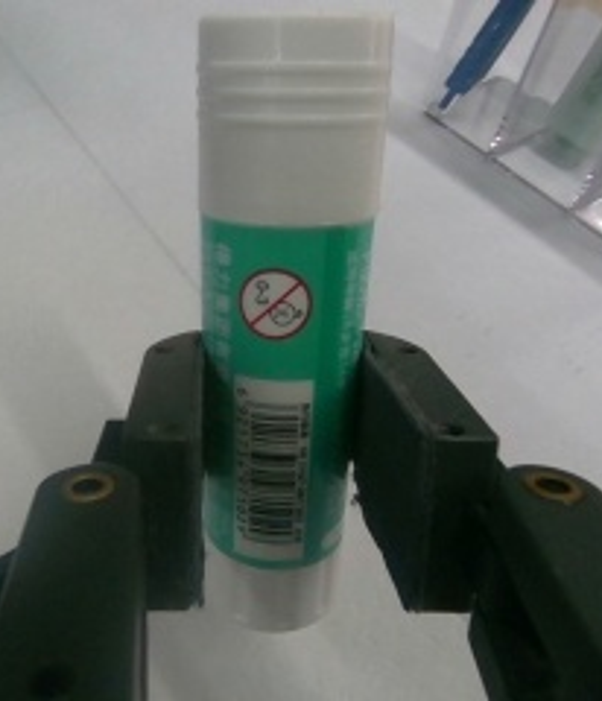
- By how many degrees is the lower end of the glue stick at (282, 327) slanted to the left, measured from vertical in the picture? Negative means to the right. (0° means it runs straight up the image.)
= 4
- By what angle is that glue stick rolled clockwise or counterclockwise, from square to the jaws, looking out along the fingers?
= Clockwise by 1°.
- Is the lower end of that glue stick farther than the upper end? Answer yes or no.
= Yes.
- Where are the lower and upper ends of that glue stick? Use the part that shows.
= (262, 629) and (303, 14)
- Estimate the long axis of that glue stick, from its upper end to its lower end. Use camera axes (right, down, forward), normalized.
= x=-0.07, y=0.93, z=0.36
